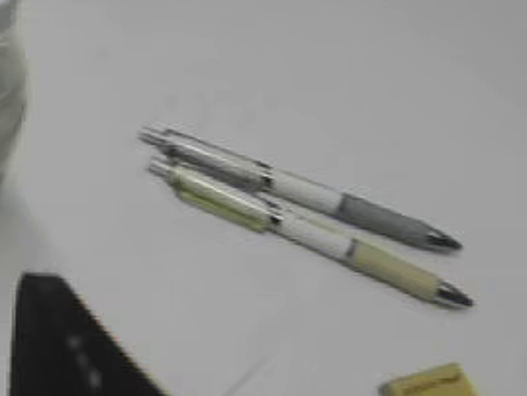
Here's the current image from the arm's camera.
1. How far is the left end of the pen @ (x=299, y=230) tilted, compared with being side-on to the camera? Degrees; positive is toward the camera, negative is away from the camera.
7
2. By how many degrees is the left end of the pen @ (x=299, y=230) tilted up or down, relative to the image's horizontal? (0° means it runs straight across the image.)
up by 23°
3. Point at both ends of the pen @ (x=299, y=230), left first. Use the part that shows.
(x=148, y=166) and (x=472, y=304)
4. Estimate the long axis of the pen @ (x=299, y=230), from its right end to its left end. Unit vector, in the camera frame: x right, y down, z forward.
(-0.92, -0.39, -0.09)
